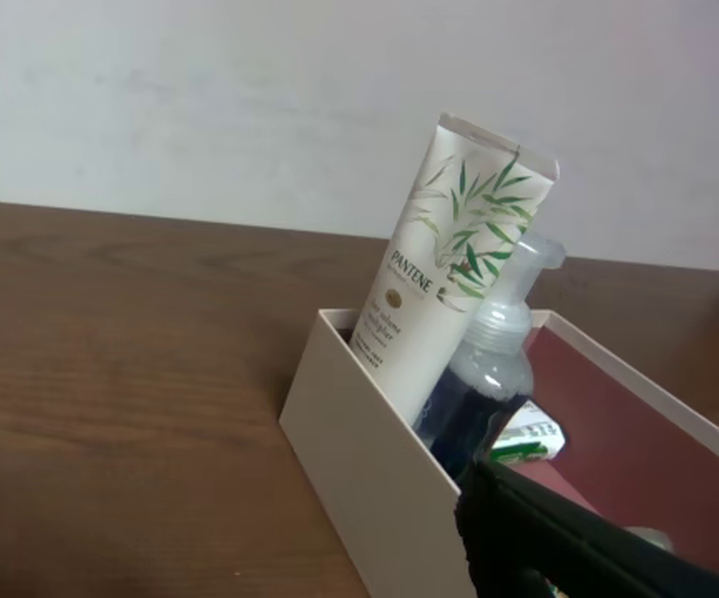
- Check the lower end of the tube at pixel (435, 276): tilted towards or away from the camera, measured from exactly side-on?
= away
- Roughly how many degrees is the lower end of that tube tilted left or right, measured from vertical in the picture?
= left by 25 degrees
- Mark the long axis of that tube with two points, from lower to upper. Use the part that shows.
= (372, 408) and (504, 129)
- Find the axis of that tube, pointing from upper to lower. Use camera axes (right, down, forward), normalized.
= [-0.33, 0.84, 0.42]
